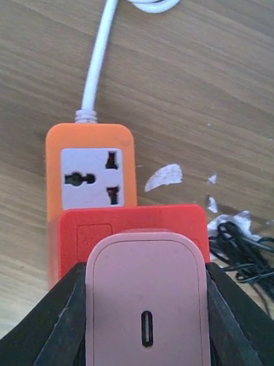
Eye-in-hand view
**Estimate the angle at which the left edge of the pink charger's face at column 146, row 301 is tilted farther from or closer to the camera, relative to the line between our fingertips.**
0°

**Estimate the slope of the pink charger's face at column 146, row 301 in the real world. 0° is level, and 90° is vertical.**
8°

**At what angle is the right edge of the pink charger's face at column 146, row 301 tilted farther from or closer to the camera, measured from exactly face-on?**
0°

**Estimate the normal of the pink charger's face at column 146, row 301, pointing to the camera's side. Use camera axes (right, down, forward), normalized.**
[-0.02, -0.16, -0.99]

